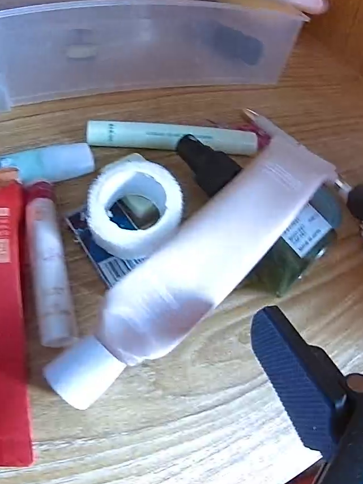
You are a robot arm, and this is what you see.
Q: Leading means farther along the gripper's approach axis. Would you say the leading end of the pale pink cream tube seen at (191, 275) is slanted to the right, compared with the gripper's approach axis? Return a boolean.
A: True
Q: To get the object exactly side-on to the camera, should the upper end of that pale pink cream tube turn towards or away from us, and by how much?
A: Turn it 21 degrees towards us
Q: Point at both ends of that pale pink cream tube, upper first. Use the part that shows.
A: (307, 141) and (62, 398)
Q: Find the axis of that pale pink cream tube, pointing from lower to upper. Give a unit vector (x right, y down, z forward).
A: [0.67, -0.67, 0.32]
